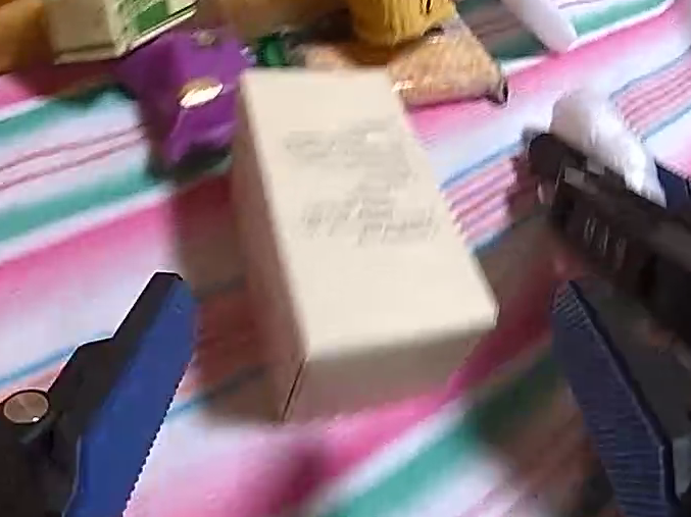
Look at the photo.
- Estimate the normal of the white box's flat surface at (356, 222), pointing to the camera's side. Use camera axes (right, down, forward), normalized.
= x=0.21, y=-0.54, z=-0.82
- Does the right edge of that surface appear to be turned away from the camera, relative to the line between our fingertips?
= yep
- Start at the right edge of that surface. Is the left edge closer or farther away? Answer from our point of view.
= closer
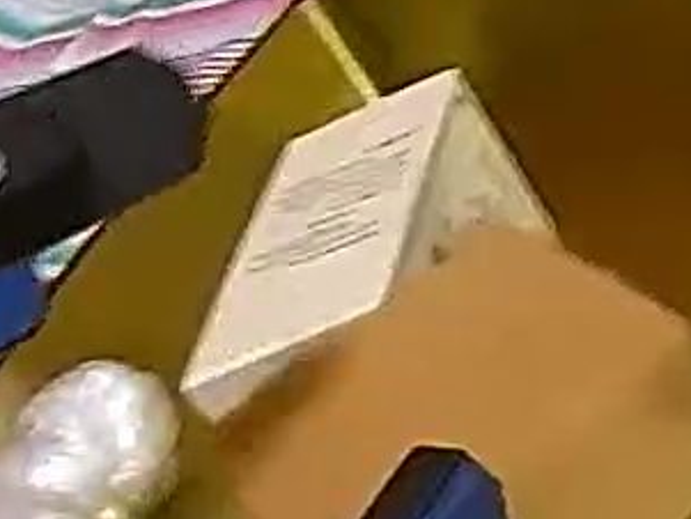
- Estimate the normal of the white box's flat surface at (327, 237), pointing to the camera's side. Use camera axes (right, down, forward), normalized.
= x=-0.53, y=-0.75, z=-0.41
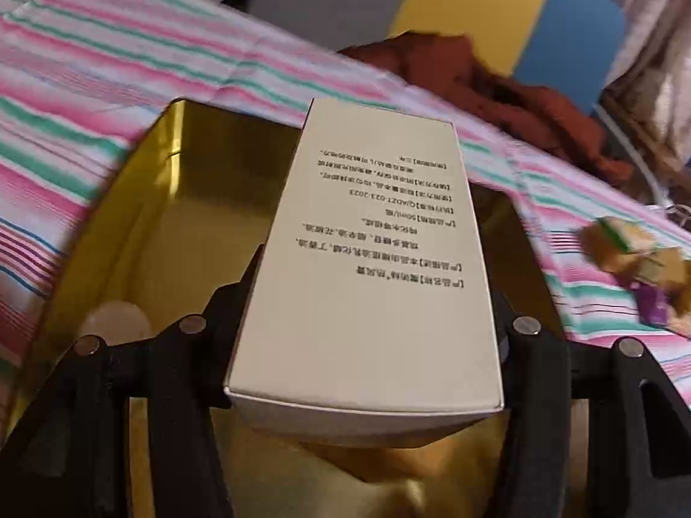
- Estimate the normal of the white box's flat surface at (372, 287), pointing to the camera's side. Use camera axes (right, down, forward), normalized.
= x=0.09, y=-0.51, z=-0.85
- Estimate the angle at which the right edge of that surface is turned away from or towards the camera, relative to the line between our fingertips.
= away by 6 degrees
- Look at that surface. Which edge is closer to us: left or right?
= left
